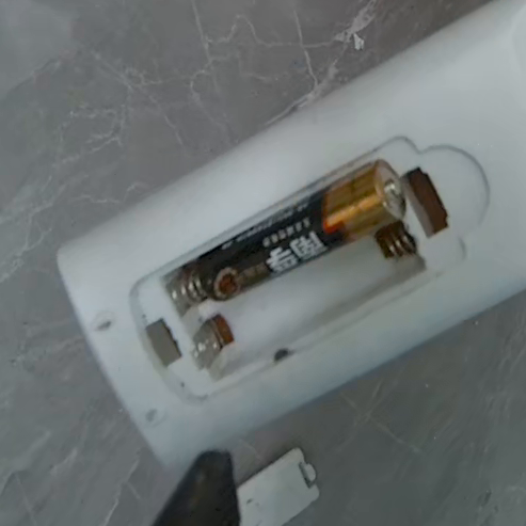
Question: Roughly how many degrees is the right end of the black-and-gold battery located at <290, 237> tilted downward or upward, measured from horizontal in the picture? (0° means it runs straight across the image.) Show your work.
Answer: Ends: right <401, 182>; left <171, 297>
Result: 26 degrees up

